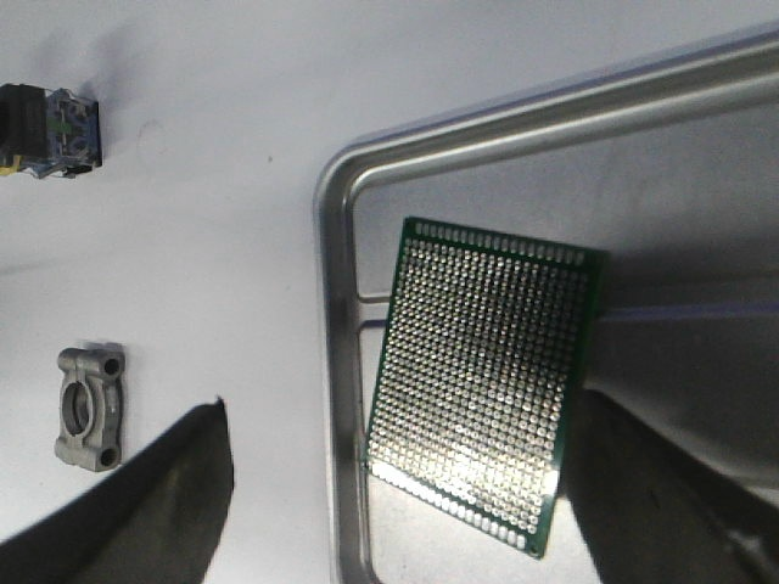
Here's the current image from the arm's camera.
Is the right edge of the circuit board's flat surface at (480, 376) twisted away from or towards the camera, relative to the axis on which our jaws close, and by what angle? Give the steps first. Normal (right, down, forward): [-0.62, 0.00, -0.79]
Line between the fingertips: [1.00, -0.02, -0.01]
Result: 38° towards the camera.
